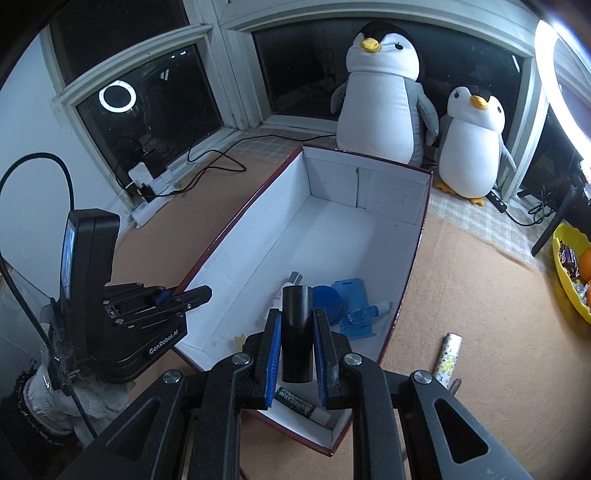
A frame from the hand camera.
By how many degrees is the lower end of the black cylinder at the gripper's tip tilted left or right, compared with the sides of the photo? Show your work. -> Ends: lower <295, 383>; upper <299, 285>
Result: 2 degrees left
